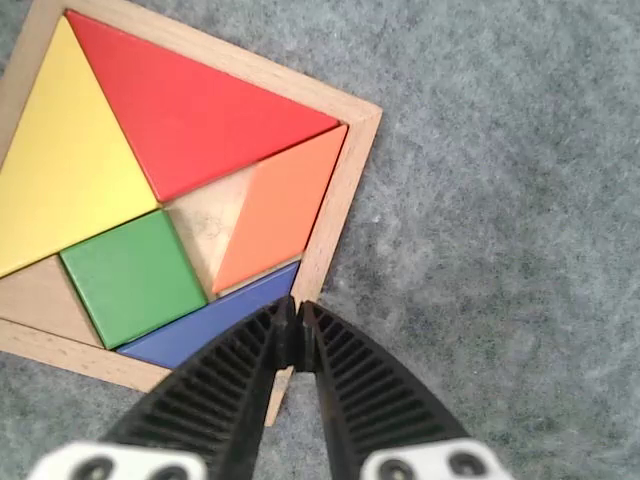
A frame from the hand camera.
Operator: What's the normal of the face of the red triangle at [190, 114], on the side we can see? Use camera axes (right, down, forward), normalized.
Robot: x=0.15, y=-0.01, z=-0.99
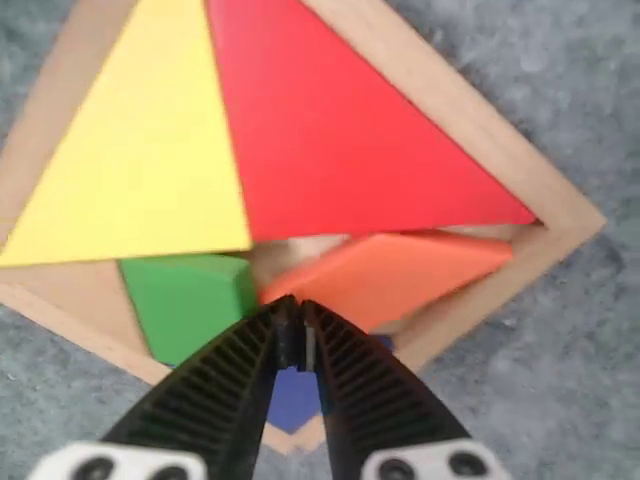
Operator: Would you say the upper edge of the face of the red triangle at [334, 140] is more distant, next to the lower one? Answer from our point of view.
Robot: No.
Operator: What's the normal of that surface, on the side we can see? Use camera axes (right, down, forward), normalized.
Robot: x=-0.03, y=0.48, z=-0.88
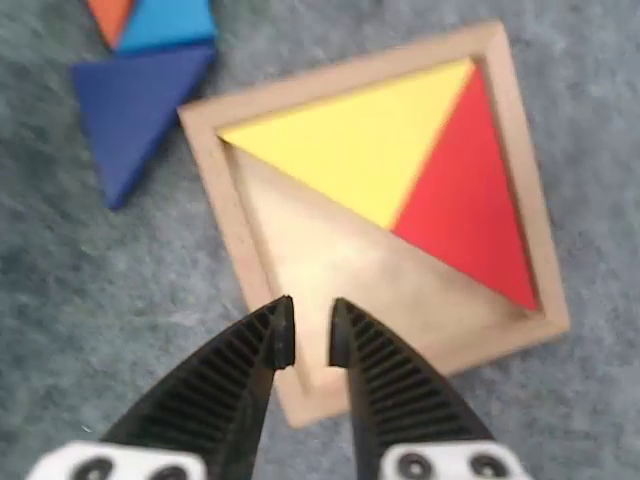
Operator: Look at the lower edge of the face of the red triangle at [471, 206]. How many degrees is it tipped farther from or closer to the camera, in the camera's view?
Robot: Farther by 3 degrees.
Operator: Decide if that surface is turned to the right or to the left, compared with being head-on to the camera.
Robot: Right.
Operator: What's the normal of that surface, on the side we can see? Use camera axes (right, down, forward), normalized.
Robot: x=0.12, y=0.12, z=-0.99
